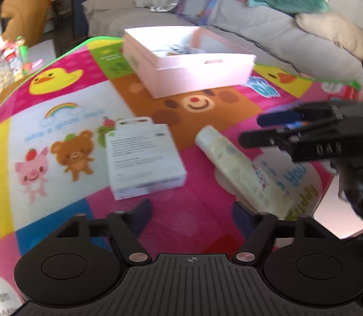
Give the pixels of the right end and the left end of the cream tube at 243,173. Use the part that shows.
285,216 and 199,131
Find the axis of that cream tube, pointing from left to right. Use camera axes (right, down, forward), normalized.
(0.59, 0.65, -0.48)
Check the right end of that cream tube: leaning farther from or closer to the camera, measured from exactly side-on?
closer to the camera
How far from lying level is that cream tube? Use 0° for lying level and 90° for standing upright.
4°
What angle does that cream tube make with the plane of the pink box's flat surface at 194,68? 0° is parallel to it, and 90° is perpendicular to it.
83°
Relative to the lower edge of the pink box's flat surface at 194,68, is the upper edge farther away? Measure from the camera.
no
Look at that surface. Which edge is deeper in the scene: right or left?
the right edge
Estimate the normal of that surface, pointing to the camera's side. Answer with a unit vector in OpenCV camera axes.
(0.48, 0.71, -0.52)
